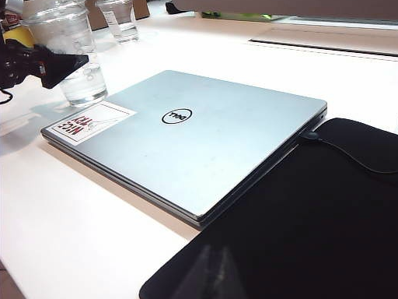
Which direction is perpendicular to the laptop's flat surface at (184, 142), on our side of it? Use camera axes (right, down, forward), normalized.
(-0.22, -0.81, -0.54)

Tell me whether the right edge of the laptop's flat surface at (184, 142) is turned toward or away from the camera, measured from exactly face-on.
toward the camera

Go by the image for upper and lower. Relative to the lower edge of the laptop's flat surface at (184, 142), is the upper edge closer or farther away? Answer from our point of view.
farther away

